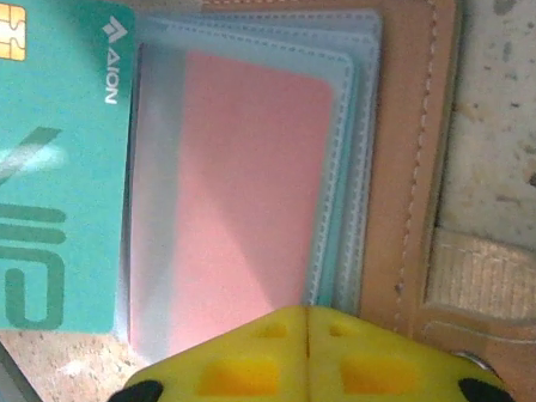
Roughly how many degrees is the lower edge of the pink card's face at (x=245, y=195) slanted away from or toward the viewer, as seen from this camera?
14° away
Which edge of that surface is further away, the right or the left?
left
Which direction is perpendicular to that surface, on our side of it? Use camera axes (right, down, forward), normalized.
x=-0.63, y=0.19, z=-0.75
